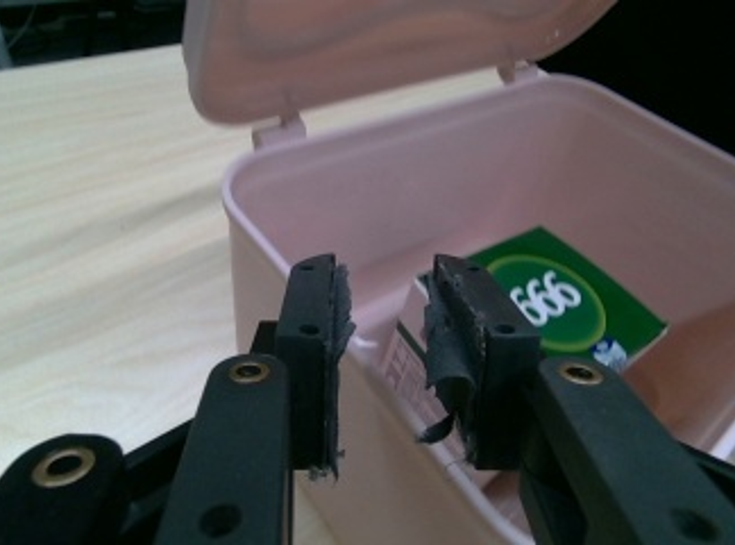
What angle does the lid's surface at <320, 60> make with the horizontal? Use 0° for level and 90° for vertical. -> 76°
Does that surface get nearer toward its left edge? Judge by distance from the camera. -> yes
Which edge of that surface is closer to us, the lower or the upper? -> upper
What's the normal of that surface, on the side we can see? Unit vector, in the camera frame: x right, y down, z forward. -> (0.51, 0.80, -0.31)
